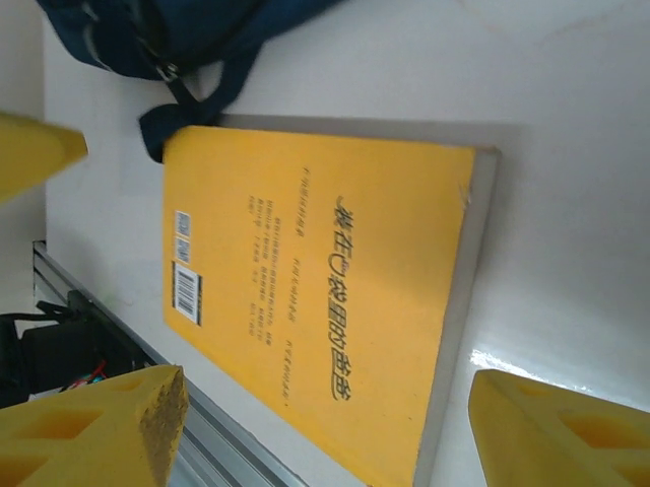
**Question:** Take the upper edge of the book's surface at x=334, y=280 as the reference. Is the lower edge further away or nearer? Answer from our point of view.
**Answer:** further away

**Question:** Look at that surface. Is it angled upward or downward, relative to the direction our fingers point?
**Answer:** upward

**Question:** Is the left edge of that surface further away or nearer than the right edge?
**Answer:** further away

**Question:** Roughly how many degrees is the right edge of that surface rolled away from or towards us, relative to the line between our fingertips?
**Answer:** towards us by 42°

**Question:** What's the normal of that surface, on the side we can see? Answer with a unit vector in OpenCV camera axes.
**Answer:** [-0.67, 0.10, -0.74]

